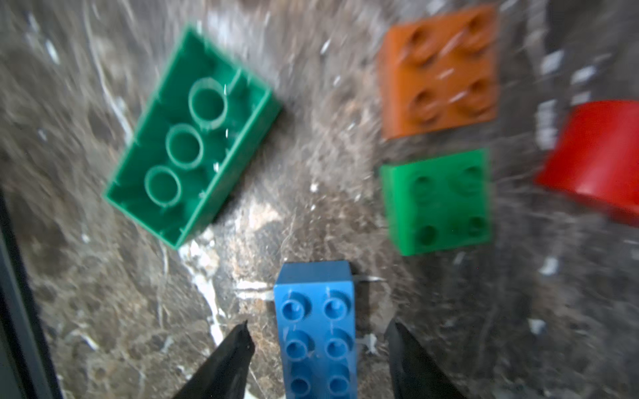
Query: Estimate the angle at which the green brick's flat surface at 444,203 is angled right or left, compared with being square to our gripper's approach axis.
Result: left by 4 degrees
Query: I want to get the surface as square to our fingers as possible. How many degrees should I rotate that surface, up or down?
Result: turn it down by 18 degrees
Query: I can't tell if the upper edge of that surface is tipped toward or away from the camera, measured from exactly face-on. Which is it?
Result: toward
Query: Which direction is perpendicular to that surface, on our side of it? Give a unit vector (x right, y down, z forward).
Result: (-0.06, 0.12, -0.99)
